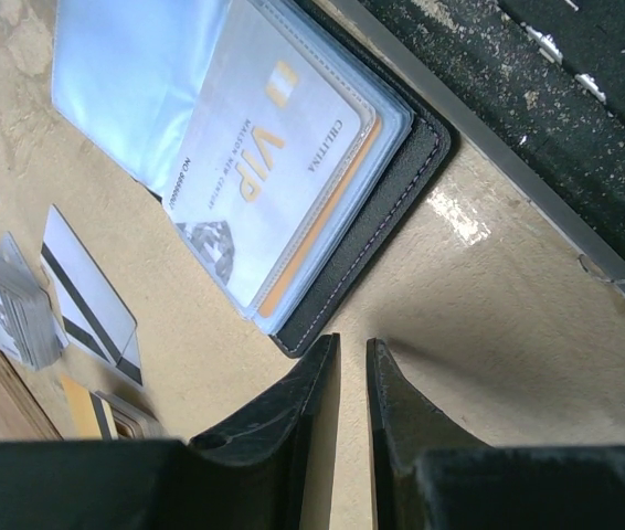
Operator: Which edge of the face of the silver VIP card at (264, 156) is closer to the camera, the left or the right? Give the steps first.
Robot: Normal (right, down, forward): [-0.64, 0.30, -0.71]
Result: The right edge.
